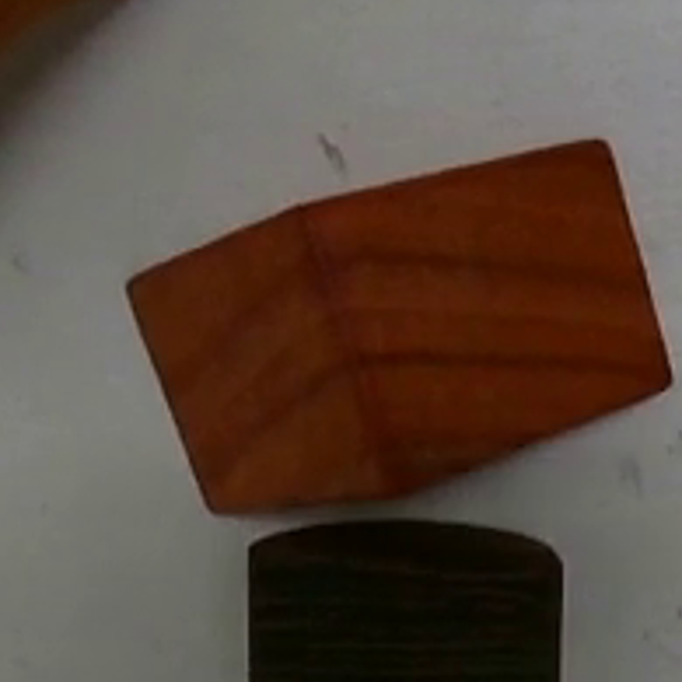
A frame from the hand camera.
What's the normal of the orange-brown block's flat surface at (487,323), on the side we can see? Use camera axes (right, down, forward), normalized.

(0.51, -0.15, -0.85)

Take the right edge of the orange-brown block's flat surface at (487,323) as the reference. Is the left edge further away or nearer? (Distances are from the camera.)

Nearer

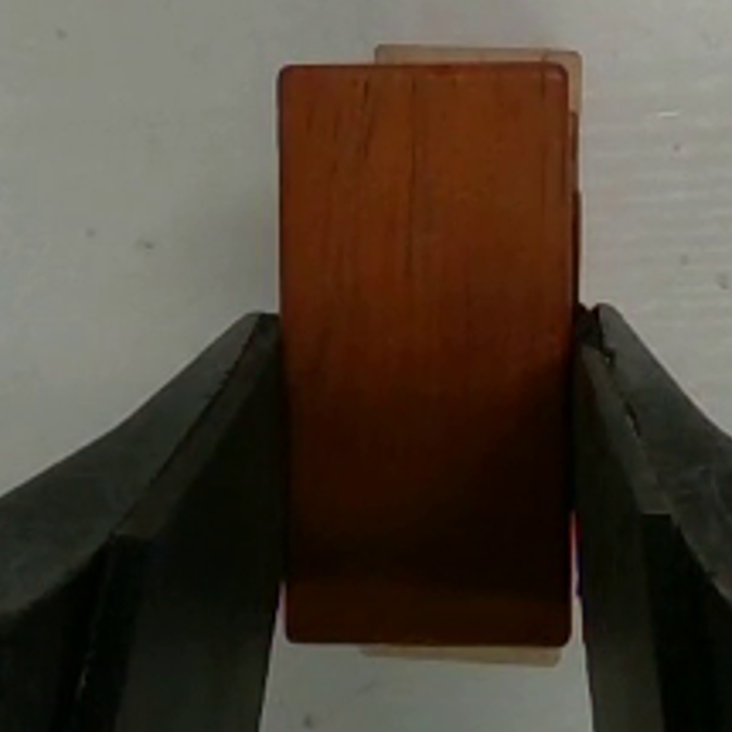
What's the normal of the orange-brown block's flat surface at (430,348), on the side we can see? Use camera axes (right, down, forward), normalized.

(-0.13, 0.22, -0.97)

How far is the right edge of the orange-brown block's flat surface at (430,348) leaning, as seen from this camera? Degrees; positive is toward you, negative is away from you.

5

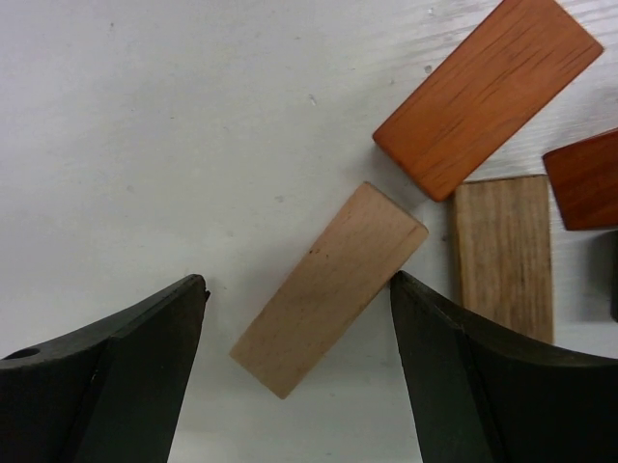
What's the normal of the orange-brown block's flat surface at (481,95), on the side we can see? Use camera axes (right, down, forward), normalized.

(-0.21, 0.16, -0.96)

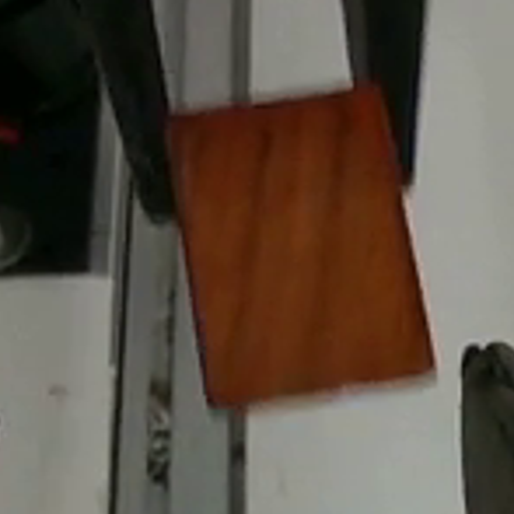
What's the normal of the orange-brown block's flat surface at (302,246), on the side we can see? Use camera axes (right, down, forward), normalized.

(-0.10, -0.34, -0.94)

